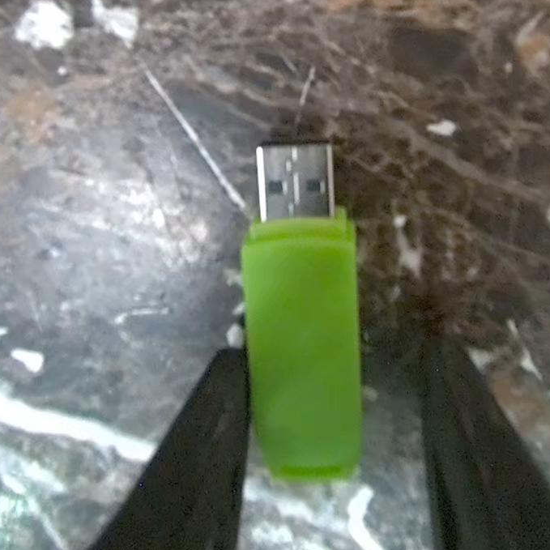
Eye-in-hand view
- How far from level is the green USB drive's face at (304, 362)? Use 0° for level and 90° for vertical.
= 5°
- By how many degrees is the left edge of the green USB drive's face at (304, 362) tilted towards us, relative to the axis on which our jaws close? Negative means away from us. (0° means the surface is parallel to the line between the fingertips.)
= 3
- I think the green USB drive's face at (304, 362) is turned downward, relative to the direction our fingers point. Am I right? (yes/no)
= no
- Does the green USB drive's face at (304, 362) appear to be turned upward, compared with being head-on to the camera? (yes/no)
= no
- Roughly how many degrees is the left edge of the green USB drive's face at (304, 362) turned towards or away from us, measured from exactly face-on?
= away from us by 1°
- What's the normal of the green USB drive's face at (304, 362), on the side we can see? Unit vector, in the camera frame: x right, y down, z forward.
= (-0.06, 0.44, -0.90)
